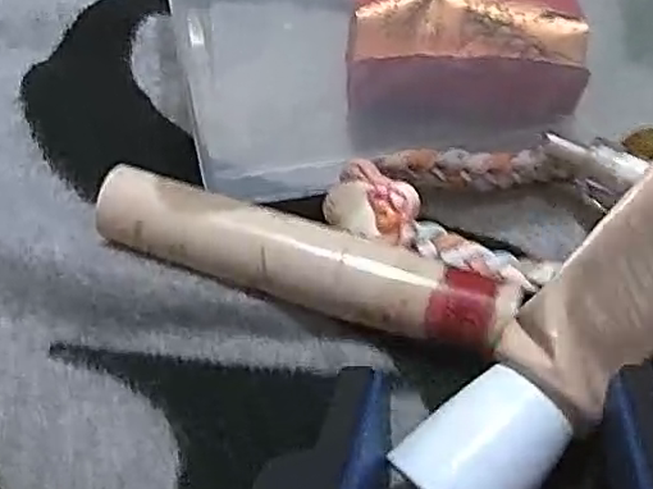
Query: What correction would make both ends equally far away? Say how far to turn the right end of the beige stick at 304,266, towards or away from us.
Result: turn it away from us by 14 degrees
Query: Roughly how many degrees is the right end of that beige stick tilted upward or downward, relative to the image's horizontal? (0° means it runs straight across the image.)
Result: downward by 17 degrees
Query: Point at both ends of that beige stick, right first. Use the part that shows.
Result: 514,326 and 96,201
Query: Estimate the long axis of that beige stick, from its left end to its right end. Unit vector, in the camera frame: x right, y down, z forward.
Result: x=0.94, y=0.27, z=-0.21
